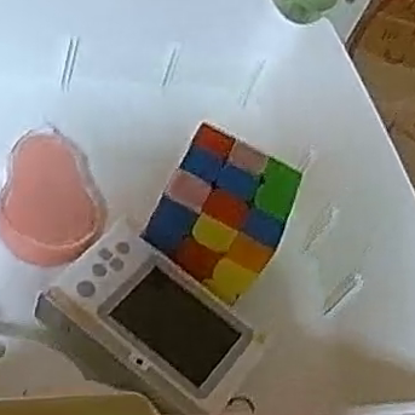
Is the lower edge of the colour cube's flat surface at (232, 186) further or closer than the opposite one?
closer
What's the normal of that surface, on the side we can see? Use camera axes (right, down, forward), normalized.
[0.31, -0.61, -0.73]
